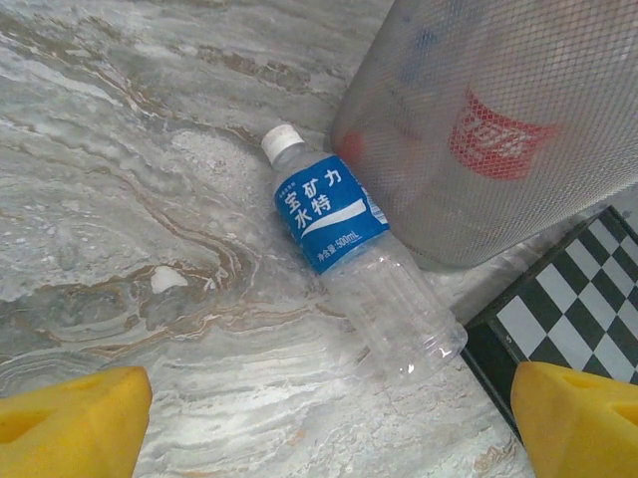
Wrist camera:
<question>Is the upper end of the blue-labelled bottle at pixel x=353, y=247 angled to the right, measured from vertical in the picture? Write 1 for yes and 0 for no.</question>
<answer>0</answer>
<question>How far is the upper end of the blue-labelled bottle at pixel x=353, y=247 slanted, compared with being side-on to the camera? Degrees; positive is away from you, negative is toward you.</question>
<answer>4</answer>
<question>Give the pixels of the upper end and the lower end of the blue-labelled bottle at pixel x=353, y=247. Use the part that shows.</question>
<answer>x=274, y=128 and x=435, y=371</answer>
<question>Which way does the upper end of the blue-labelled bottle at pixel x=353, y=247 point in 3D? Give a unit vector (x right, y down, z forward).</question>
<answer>[-0.54, -0.83, 0.14]</answer>
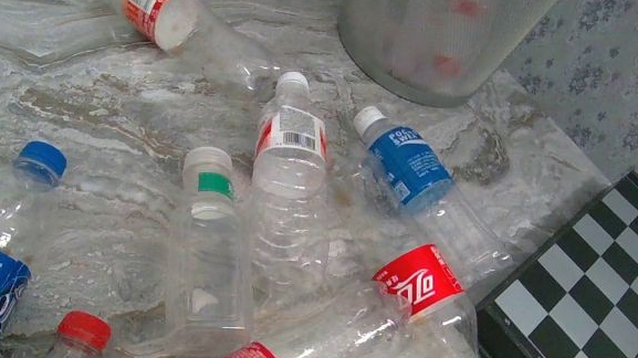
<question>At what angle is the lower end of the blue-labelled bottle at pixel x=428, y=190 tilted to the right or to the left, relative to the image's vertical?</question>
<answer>38° right</answer>
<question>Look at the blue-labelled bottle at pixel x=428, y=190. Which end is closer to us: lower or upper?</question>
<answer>lower</answer>
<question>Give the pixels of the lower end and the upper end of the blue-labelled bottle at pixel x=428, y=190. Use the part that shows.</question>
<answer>x=493, y=275 and x=364, y=107</answer>
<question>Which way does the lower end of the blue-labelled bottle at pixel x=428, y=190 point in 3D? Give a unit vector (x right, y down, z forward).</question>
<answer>[0.52, 0.75, -0.41]</answer>
